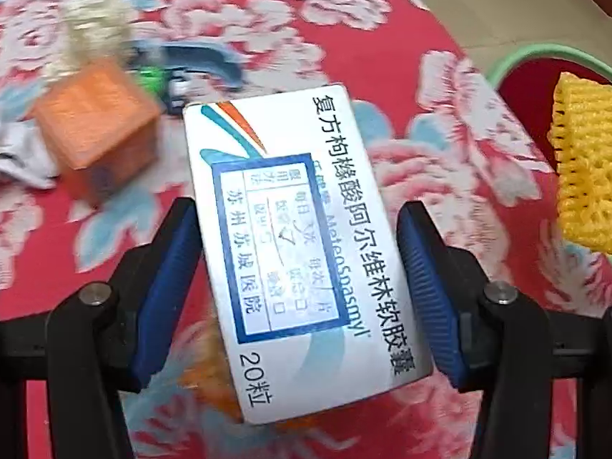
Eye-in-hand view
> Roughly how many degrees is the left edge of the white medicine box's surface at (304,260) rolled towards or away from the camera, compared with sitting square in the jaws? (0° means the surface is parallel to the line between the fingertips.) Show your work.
Normal (right, down, forward): (0.13, -0.25, -0.96)
Line between the fingertips: (1.00, 0.00, 0.02)
Result: 7° towards the camera.
